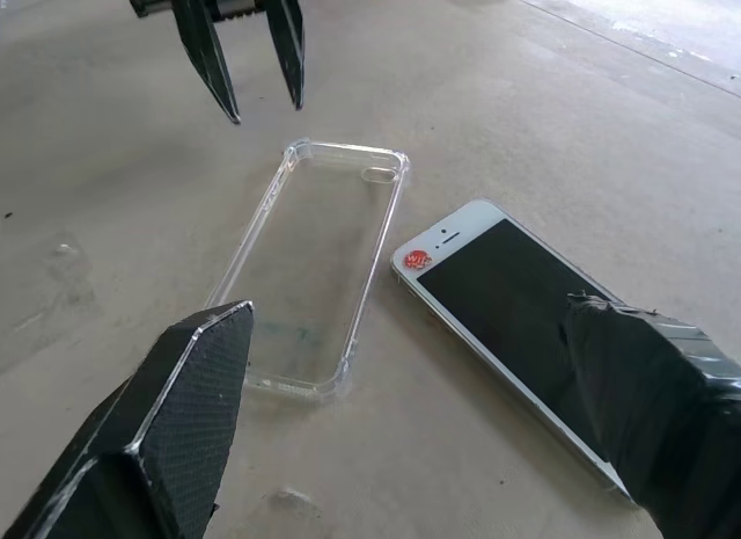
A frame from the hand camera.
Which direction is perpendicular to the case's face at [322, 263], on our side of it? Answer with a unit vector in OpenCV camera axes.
(-0.03, -0.59, -0.81)
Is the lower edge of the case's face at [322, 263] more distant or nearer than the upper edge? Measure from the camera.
Nearer.
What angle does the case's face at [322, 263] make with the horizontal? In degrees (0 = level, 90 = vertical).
1 degree.
